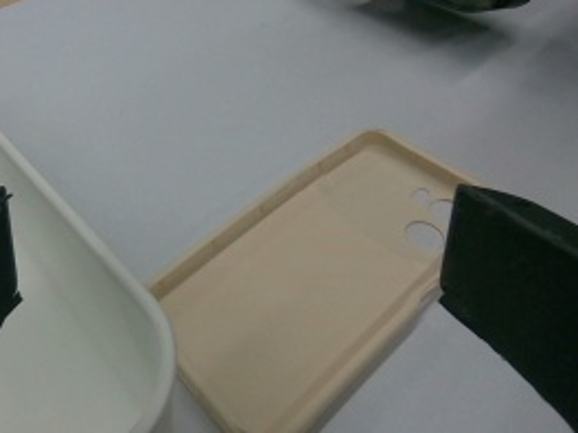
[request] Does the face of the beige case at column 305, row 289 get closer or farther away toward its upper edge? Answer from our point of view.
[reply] farther away
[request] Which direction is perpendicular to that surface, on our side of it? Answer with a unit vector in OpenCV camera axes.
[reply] [0.11, -0.63, -0.77]
